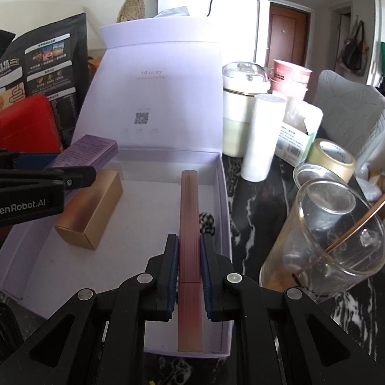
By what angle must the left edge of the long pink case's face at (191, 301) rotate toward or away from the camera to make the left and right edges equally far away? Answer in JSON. {"turn": "away", "degrees": 1}
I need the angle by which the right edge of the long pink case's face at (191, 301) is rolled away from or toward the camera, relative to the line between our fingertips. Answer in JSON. {"direction": "none", "degrees": 0}
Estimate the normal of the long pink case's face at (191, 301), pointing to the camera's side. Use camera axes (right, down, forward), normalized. [0.02, -0.62, -0.79]
